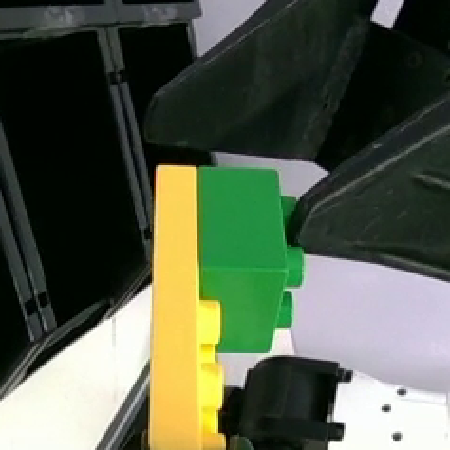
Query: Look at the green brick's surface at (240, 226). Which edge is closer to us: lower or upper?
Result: Lower
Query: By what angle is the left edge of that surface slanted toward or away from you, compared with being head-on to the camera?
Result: 5 degrees toward
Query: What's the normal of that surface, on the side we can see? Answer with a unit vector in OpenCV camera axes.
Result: (0.04, -0.70, -0.71)
